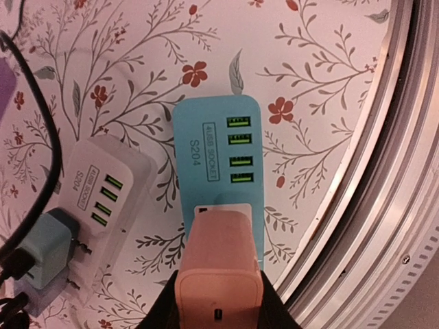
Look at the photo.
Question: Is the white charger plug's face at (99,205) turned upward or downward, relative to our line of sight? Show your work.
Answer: Normal (right, down, forward): [-0.03, 0.21, -0.98]
Result: Down.

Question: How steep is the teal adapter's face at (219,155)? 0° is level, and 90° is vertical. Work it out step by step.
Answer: Normal (right, down, forward): [-0.04, 0.22, -0.98]
Up: [-0.04, 0.20, -0.98]
Result: 1 deg.

